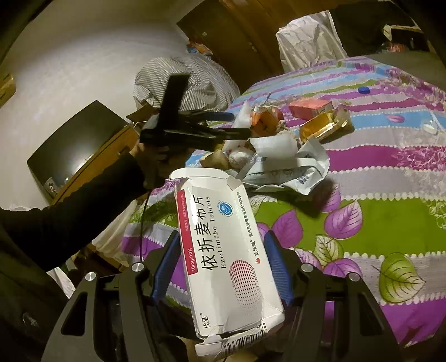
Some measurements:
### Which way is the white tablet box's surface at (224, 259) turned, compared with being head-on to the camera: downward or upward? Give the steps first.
Normal (right, down, forward): (0.37, -0.70, -0.61)
Result: up

